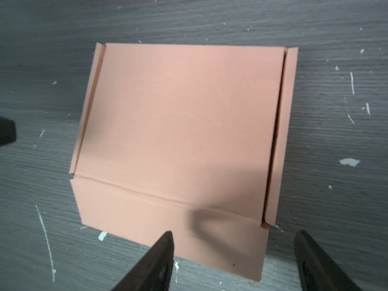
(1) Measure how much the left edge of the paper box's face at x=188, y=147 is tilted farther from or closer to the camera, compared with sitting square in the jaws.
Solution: 13° farther from the camera
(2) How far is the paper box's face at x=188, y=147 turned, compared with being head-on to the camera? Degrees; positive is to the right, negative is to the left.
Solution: -28
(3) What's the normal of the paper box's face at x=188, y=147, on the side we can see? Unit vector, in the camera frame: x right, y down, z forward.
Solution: x=-0.44, y=-0.11, z=-0.89
